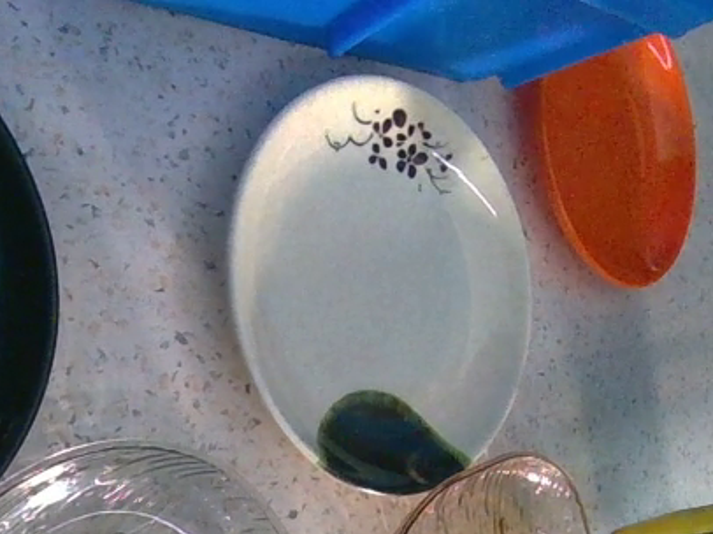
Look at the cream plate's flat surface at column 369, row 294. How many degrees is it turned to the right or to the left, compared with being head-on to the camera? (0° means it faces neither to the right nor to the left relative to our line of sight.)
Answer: To the right by 42°.
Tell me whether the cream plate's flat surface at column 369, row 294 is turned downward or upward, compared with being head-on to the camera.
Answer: Upward.
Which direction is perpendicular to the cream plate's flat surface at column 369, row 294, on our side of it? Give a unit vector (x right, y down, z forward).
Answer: (0.65, -0.16, -0.74)
